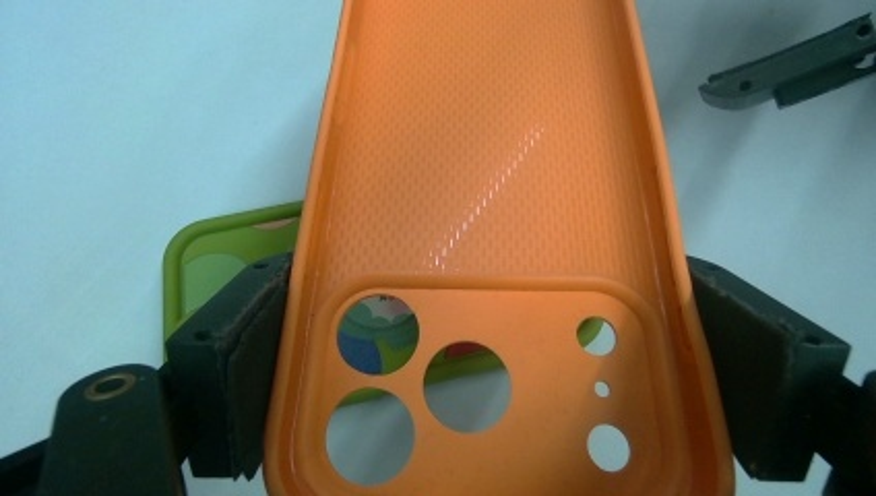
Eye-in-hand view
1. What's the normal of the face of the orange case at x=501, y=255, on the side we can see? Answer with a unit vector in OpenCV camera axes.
x=-0.04, y=-0.41, z=-0.91
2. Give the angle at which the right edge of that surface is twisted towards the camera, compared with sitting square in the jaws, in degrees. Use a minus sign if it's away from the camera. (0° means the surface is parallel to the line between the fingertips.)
2
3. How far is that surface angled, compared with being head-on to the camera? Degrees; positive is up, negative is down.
24
